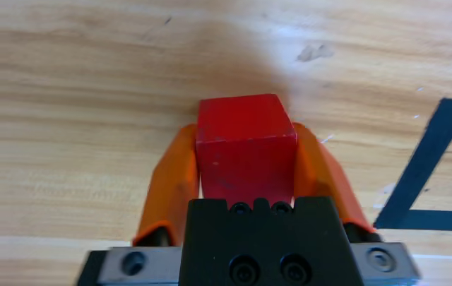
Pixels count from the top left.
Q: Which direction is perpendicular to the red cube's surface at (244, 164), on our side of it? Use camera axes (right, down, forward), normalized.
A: [0.08, 0.55, -0.83]
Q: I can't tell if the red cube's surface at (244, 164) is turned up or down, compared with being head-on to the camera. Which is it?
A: down
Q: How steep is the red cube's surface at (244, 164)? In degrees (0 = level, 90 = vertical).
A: 2 degrees
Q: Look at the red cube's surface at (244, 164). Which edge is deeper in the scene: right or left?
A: right
